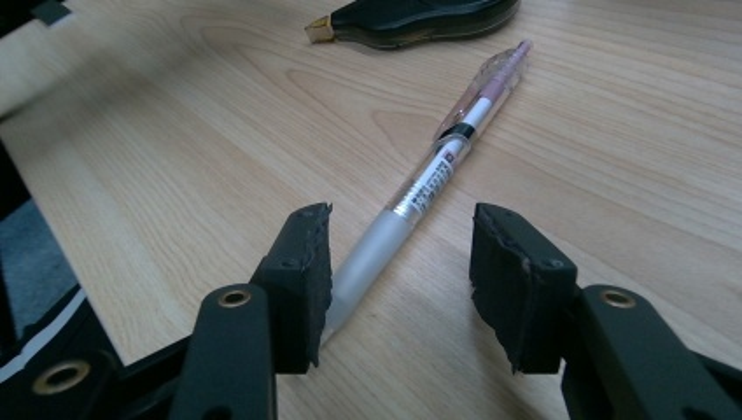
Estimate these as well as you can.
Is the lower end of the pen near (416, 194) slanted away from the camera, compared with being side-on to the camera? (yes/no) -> No
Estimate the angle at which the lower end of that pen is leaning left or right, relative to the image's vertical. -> 36° left
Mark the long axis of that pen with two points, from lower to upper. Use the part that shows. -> (314, 335) and (527, 40)
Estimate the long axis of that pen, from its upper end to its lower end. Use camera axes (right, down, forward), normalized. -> [-0.57, 0.75, -0.34]
